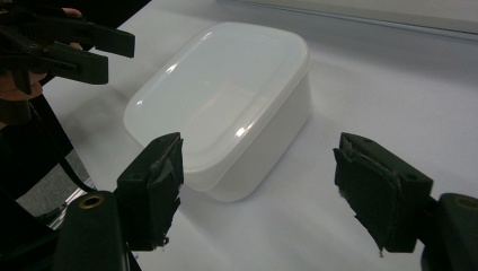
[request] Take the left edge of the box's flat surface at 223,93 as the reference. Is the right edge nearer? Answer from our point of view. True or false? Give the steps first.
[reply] Normal (right, down, forward): [-0.34, -0.53, -0.78]
Result: true
